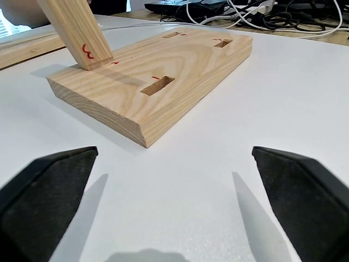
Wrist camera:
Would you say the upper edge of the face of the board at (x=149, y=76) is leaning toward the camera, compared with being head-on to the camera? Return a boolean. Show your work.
Normal (right, down, forward): (-0.04, -0.73, -0.68)
Result: false
